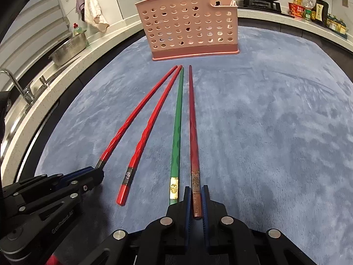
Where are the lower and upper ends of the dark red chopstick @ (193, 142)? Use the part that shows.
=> (197, 218) and (190, 65)
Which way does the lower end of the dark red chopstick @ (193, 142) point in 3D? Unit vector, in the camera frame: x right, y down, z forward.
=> x=-0.03, y=0.77, z=-0.64
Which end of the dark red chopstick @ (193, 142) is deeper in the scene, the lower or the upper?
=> Upper.
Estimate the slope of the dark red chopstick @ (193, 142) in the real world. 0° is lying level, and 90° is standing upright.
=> 1 deg.
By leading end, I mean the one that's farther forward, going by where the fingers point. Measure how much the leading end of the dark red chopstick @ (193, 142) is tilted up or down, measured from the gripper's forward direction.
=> Up by 44 deg.
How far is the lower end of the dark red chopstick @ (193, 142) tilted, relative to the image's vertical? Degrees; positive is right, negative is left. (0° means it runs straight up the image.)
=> 3
